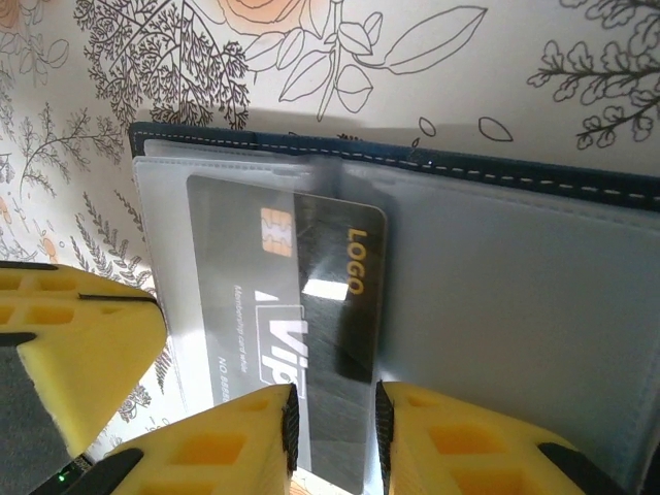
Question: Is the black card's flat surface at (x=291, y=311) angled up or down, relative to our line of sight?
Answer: down

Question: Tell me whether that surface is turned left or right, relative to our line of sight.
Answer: left

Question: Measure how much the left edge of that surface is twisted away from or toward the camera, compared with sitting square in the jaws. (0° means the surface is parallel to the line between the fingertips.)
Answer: away by 29 degrees

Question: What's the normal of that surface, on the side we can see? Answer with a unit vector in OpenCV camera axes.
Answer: x=-0.49, y=0.33, z=-0.81

